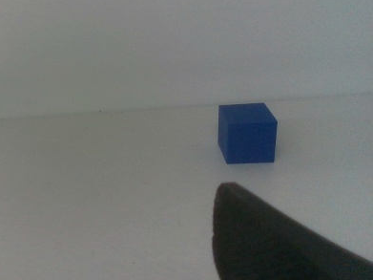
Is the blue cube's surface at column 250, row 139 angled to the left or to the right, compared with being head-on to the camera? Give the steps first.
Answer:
Normal (right, down, forward): x=0.08, y=0.47, z=-0.88
Result: right
